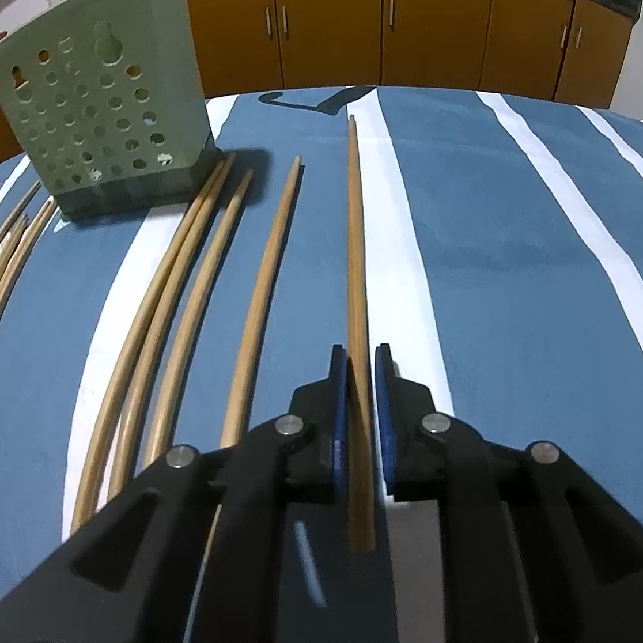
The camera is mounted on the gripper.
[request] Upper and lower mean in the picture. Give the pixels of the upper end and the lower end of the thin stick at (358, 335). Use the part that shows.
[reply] (353, 116) and (363, 552)
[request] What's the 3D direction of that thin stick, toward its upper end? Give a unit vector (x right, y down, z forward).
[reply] x=0.04, y=-0.85, z=0.52
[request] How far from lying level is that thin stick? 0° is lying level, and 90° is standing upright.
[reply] 0°.
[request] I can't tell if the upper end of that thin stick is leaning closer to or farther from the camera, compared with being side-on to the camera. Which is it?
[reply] Farther.
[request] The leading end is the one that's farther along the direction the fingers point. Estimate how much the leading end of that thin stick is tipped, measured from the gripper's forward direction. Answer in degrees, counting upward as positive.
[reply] 35
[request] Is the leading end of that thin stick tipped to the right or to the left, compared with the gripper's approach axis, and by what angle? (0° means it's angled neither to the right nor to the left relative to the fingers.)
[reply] Left by 2°.
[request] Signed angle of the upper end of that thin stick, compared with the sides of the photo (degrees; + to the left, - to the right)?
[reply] 1
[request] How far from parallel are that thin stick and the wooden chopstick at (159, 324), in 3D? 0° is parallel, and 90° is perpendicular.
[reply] 4°.
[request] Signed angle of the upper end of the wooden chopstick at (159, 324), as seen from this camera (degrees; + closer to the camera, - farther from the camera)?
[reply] -29
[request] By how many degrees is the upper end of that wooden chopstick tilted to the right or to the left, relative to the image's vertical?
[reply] Right by 19°.
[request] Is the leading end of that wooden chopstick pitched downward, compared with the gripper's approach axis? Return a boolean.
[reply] False
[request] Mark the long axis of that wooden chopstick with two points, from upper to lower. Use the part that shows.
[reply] (234, 156) and (115, 500)
